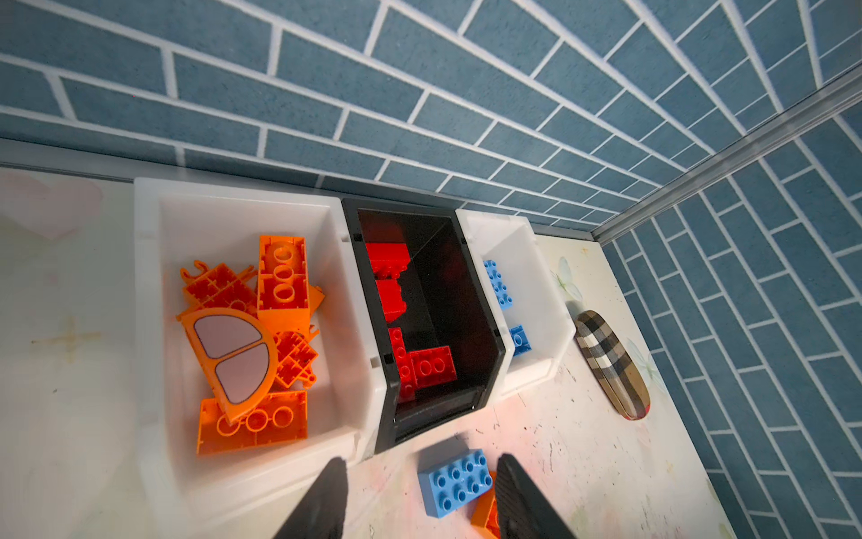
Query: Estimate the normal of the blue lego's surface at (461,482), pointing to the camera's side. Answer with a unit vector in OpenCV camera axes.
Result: [0.51, -0.50, -0.70]
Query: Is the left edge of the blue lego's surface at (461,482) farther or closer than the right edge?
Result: Closer.
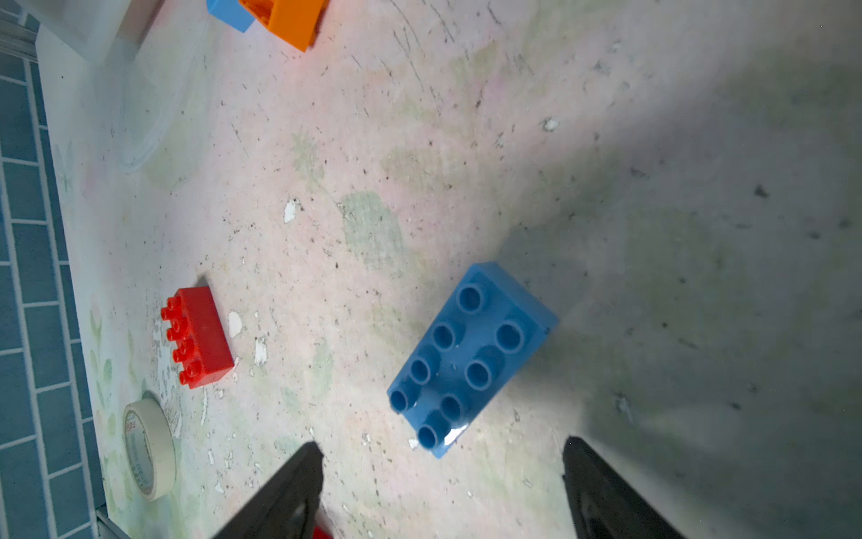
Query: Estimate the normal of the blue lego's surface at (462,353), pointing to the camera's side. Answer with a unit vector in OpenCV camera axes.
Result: [-0.53, 0.05, -0.85]
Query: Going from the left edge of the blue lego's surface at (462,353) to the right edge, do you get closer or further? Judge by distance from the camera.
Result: Closer.
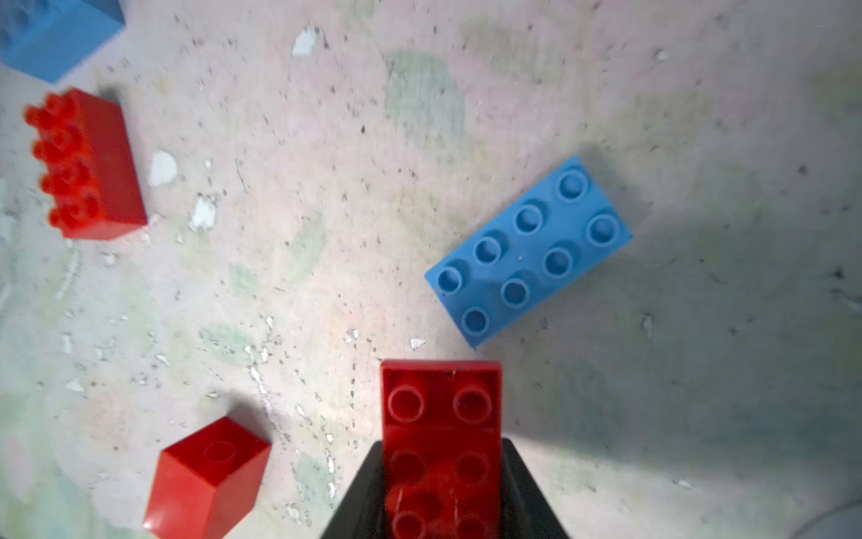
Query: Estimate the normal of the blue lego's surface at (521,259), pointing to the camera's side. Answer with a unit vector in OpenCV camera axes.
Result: [-0.23, 0.00, -0.97]
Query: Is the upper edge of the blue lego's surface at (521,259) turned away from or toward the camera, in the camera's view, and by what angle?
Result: Away from the camera by 2°.
